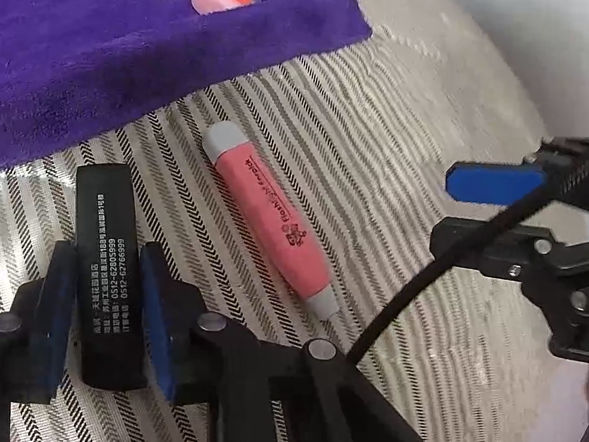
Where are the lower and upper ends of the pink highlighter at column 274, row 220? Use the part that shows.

column 330, row 317 and column 211, row 125

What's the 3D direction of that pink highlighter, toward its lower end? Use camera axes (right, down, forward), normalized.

[0.55, 0.83, -0.05]

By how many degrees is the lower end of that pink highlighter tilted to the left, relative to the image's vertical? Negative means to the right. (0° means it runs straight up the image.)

-32

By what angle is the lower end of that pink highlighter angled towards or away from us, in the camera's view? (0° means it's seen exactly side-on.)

5° towards

